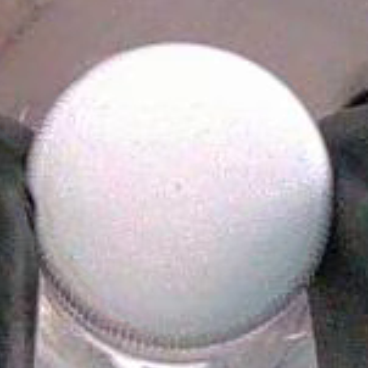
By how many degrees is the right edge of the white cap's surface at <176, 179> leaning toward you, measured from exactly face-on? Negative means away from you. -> 0
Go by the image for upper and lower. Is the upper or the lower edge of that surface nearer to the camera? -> lower
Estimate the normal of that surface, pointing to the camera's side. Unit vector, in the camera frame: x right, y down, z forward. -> (0.01, -0.16, -0.99)
